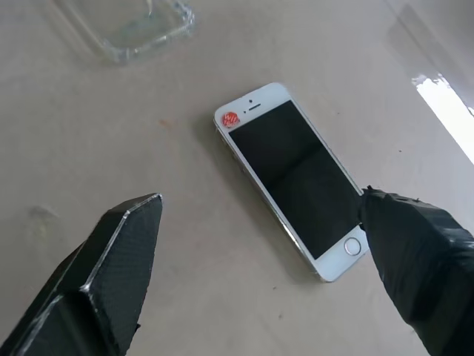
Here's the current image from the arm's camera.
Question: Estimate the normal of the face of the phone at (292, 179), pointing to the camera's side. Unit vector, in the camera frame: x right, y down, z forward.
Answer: (0.24, -0.29, -0.93)

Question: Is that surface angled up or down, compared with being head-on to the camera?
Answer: up

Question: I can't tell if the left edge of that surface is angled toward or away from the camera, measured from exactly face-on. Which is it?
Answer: toward the camera

